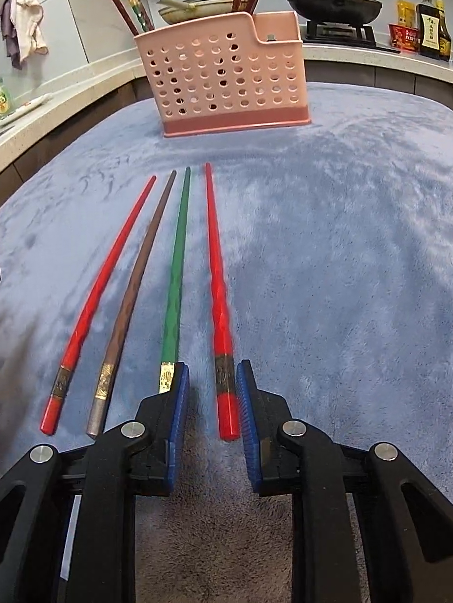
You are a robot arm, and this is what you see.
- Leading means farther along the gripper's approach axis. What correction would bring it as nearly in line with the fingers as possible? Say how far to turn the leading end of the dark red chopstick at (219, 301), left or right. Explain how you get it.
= Ends: upper (207, 162); lower (230, 440)
Axis, lower to upper (right, down, forward): (-0.08, -0.78, 0.62)
Fingers: (-0.04, -0.27, 0.96)
Result: Turn it 4° right
